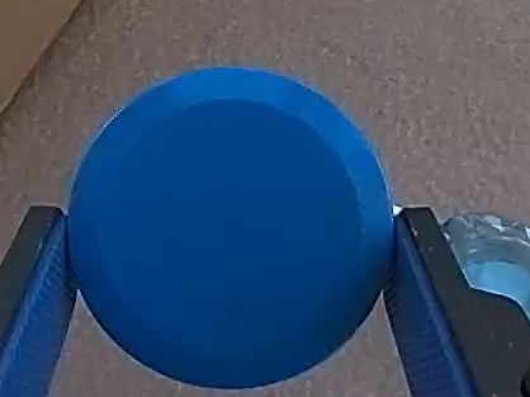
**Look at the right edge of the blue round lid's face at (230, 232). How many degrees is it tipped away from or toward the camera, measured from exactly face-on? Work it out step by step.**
Normal (right, down, forward): (0.05, 0.04, -1.00)
Result: 0°

